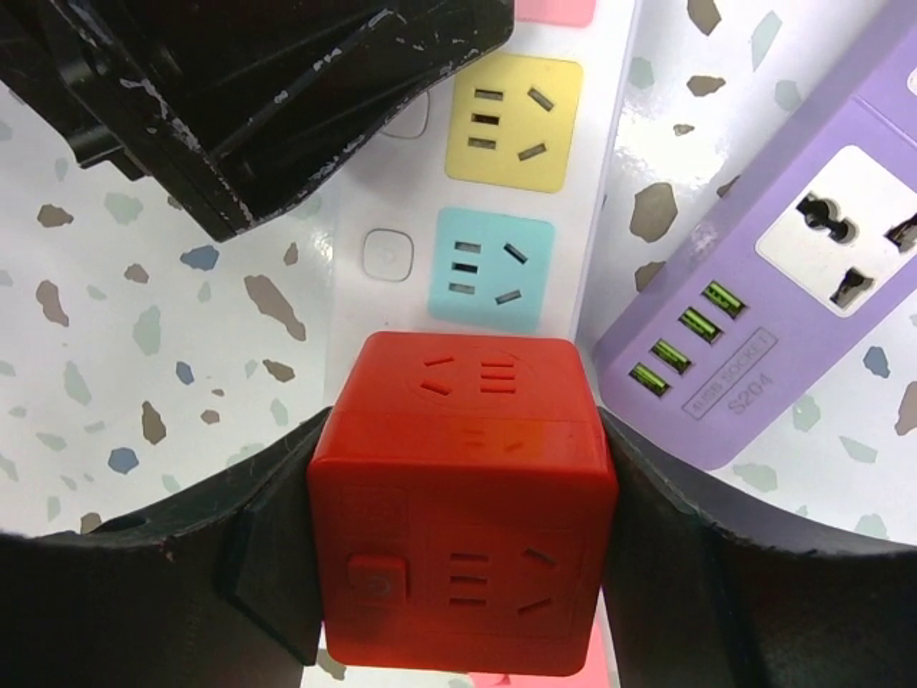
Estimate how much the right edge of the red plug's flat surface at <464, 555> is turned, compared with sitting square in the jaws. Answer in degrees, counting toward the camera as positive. 2
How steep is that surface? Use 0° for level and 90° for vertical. 9 degrees
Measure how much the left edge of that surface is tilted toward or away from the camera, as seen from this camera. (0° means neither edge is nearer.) away from the camera by 3 degrees
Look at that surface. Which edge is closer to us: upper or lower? the upper edge
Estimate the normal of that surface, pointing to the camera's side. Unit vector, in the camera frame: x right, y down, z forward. [-0.05, 0.38, -0.92]
